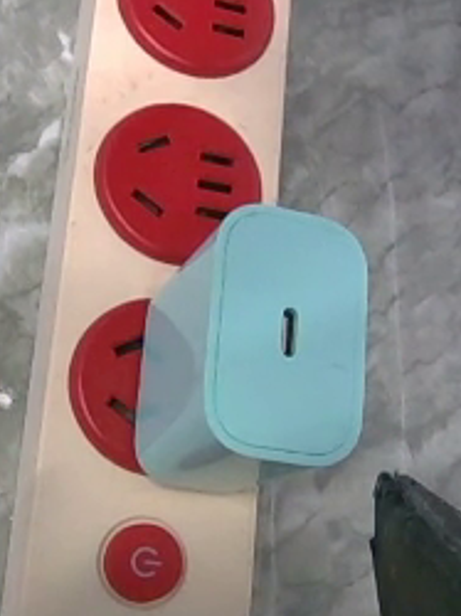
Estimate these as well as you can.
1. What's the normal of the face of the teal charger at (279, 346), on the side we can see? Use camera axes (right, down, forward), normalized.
[0.28, -0.28, -0.92]
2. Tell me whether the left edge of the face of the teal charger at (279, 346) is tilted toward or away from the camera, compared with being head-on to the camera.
Toward.
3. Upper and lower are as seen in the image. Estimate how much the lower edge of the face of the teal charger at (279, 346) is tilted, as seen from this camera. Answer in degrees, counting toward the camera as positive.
15
